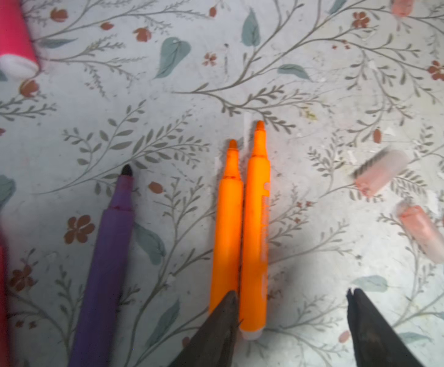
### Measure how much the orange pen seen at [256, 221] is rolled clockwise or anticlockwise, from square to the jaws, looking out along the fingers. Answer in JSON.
{"direction": "clockwise", "degrees": 1}

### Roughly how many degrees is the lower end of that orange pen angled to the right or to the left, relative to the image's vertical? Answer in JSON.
{"direction": "left", "degrees": 2}

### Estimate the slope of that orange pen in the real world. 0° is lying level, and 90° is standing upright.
2°.

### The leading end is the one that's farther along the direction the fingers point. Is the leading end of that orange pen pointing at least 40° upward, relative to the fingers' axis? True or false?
True.

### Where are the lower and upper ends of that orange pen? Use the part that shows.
[251, 340] and [260, 120]

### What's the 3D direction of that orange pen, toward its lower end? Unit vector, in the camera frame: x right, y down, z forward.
x=-0.07, y=0.98, z=-0.18

